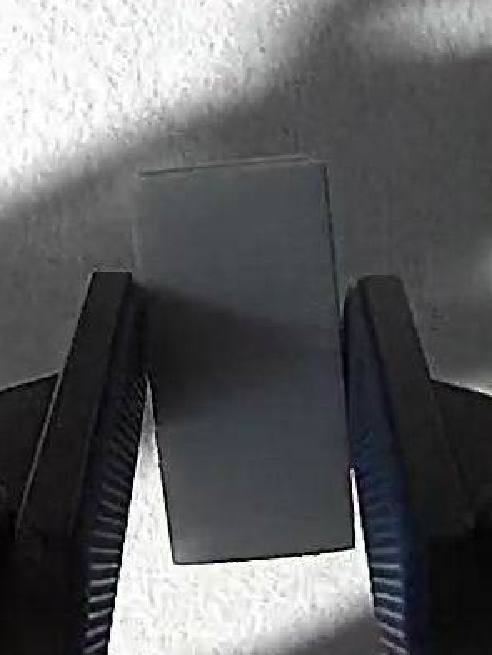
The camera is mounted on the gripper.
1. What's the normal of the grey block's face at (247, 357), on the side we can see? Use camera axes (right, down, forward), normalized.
x=0.02, y=0.19, z=-0.98
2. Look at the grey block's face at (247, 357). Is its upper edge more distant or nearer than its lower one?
nearer
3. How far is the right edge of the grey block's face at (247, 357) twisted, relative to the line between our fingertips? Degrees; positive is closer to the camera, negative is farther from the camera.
0
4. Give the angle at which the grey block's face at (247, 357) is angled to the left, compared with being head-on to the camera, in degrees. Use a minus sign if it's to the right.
-1
